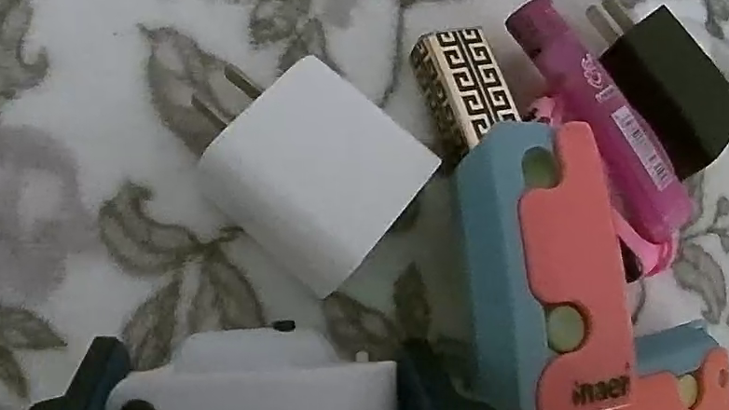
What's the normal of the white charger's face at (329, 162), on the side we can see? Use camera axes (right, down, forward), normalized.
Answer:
x=0.26, y=-0.32, z=-0.91
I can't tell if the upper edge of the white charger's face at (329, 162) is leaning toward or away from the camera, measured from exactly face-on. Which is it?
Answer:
away from the camera
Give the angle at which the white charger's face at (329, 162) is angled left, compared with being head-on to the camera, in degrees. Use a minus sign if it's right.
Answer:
-13
